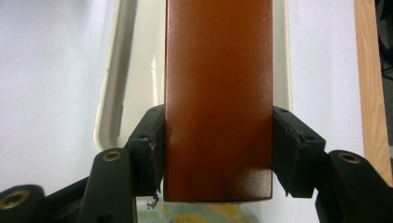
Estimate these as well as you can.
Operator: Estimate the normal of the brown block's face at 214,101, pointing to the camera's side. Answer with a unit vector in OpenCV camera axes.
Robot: [0.03, -0.04, -1.00]
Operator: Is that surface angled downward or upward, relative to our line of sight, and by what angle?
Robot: Up by 5 degrees
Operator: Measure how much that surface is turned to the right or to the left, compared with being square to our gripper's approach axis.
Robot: Right by 1 degree
